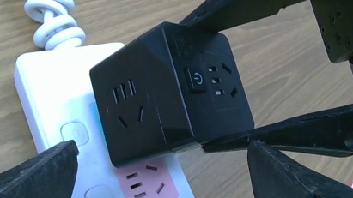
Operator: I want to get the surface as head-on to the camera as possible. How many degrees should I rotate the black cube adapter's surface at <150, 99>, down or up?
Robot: turn it 3 degrees up
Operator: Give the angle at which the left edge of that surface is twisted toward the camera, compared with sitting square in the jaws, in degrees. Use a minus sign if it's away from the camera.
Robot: -37
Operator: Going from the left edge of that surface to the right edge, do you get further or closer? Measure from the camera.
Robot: closer
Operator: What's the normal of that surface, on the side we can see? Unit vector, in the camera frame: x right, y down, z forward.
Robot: x=-0.61, y=0.03, z=-0.79
